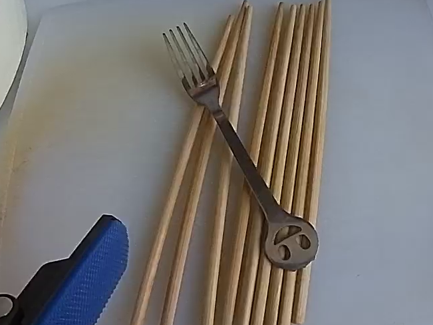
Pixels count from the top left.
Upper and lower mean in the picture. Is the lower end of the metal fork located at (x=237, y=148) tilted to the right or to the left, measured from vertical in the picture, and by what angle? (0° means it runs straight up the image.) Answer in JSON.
{"direction": "right", "degrees": 29}
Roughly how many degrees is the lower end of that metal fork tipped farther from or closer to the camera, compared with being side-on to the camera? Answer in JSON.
{"direction": "closer", "degrees": 29}
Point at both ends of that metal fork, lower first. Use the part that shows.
(x=304, y=266) and (x=173, y=28)
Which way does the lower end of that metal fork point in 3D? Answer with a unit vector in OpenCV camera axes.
x=0.41, y=0.80, z=-0.43
